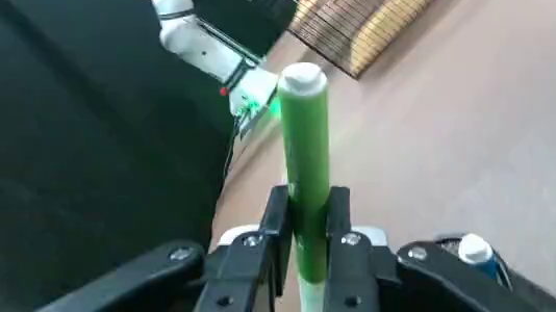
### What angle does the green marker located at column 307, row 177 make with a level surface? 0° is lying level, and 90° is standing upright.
40°

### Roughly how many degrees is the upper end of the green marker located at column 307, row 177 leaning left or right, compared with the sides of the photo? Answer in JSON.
{"direction": "left", "degrees": 3}

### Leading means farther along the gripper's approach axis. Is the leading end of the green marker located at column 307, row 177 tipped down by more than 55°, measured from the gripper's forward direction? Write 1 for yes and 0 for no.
1

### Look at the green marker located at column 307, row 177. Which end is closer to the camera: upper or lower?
upper

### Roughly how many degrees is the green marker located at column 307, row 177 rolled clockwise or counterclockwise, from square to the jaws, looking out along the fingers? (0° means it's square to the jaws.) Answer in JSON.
{"direction": "none", "degrees": 0}

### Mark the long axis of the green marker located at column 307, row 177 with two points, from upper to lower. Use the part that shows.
column 300, row 62 and column 314, row 311

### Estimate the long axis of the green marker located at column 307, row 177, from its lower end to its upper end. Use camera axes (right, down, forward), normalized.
x=-0.09, y=-0.80, z=-0.60

